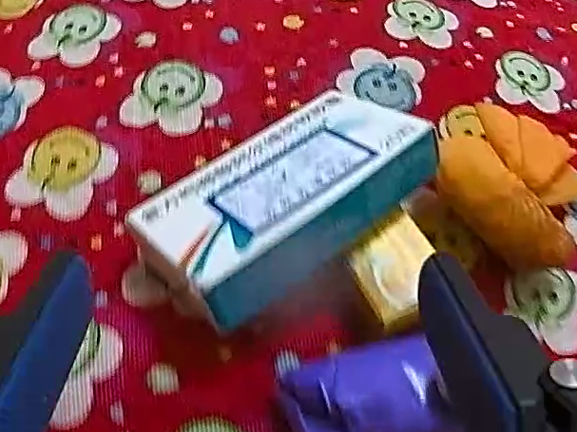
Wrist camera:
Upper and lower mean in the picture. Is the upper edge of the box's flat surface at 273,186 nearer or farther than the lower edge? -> farther
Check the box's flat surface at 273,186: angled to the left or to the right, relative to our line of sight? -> left
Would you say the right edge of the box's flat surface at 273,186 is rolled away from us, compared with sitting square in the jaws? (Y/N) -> N
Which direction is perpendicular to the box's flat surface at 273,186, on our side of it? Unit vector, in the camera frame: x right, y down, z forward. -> x=-0.20, y=-0.74, z=-0.64
